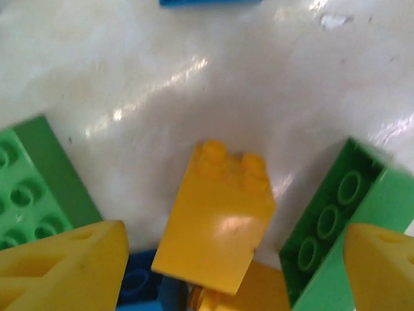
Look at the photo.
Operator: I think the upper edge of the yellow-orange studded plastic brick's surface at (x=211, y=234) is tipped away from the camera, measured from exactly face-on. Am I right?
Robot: No
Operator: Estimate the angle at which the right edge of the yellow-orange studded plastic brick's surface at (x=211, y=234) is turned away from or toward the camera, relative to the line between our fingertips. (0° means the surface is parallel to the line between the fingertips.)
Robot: Away by 1 degree
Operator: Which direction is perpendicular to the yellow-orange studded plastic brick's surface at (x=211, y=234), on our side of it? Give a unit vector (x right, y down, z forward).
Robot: (-0.07, 0.34, -0.94)
